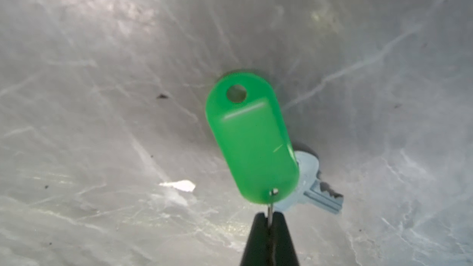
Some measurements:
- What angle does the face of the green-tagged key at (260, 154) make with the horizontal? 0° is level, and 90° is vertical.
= 10°.
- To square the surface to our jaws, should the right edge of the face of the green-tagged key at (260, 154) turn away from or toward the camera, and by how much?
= Turn it 7° toward the camera.
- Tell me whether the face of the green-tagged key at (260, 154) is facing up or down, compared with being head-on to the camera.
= Down.
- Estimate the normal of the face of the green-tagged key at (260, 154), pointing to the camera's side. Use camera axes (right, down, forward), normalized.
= [0.03, 0.60, -0.80]
